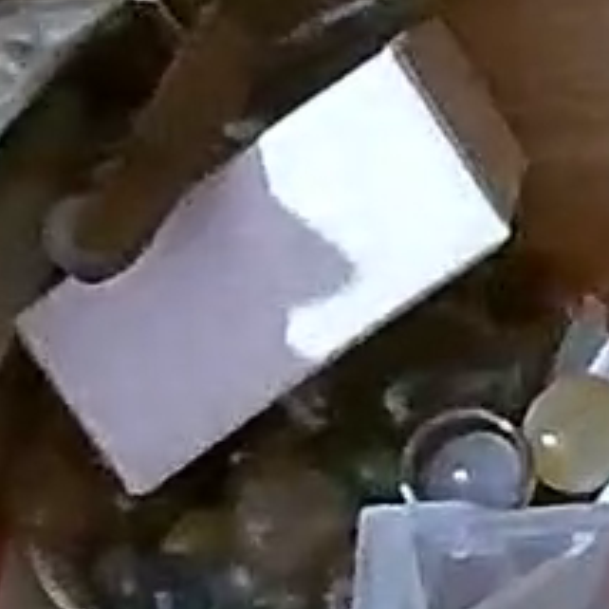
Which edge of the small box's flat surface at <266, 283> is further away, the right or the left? left
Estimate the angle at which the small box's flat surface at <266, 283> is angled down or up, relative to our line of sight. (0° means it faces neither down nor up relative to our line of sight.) down by 15°
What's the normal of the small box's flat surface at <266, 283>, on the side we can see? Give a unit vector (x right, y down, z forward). x=-0.13, y=0.26, z=-0.96
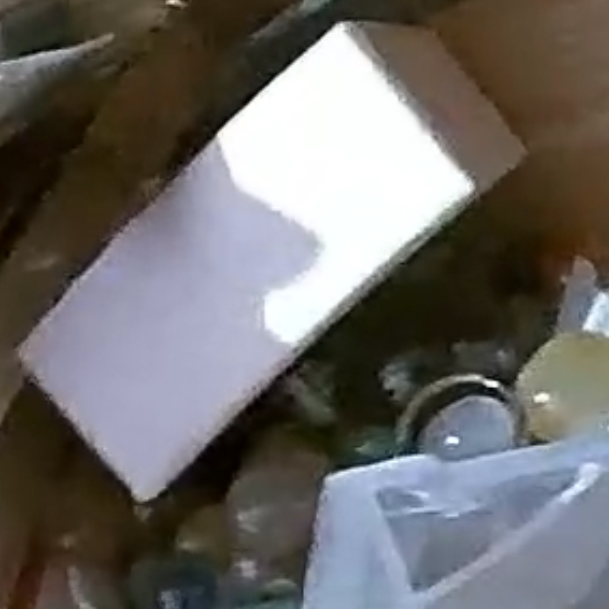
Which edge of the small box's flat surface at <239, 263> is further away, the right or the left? left
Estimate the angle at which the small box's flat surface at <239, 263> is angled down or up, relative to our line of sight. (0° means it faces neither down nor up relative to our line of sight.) down by 12°
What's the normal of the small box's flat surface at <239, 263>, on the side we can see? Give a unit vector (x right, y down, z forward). x=-0.21, y=0.22, z=-0.95
